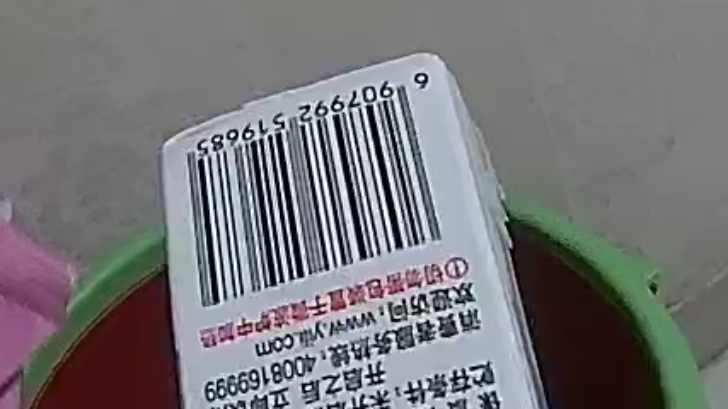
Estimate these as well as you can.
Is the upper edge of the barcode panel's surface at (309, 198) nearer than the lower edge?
No
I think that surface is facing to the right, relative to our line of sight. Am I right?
No
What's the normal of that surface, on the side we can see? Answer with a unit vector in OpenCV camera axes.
[-0.26, -0.51, -0.82]
